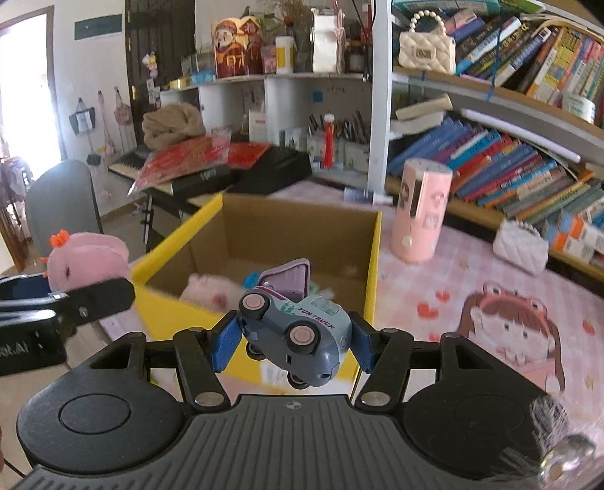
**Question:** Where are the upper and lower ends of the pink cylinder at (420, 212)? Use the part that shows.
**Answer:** (430, 160) and (408, 263)

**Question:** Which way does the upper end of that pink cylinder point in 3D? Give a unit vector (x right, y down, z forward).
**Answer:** x=0.00, y=-0.84, z=-0.54

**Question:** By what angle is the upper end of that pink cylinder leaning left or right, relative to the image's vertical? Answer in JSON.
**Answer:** {"direction": "right", "degrees": 12}

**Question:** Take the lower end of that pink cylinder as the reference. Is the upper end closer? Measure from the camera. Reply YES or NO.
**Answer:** YES

